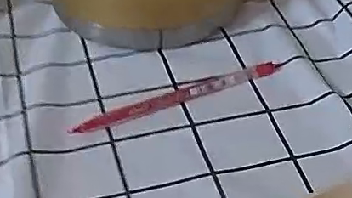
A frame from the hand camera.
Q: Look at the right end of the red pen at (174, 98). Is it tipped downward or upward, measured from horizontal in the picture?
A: up
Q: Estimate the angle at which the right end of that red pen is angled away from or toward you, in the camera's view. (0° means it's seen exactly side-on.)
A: away by 18°
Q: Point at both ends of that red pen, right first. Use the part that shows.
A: (279, 65) and (70, 132)
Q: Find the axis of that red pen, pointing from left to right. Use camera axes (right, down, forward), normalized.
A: [0.91, -0.29, 0.30]
